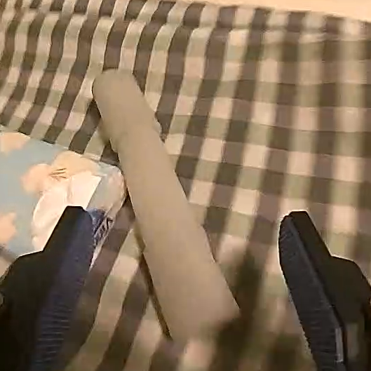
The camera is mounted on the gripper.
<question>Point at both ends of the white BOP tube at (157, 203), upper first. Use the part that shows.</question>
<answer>(112, 69) and (206, 334)</answer>
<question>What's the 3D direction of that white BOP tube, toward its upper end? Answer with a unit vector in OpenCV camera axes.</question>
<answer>x=-0.32, y=-0.79, z=0.52</answer>
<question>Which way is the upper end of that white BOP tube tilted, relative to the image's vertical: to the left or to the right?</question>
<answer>To the left</answer>
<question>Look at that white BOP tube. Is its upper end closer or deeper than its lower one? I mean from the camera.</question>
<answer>Deeper</answer>
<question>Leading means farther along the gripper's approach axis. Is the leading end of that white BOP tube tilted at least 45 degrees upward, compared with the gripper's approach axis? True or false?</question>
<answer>False</answer>
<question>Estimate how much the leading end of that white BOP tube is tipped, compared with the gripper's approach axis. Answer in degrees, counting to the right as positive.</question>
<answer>-22</answer>
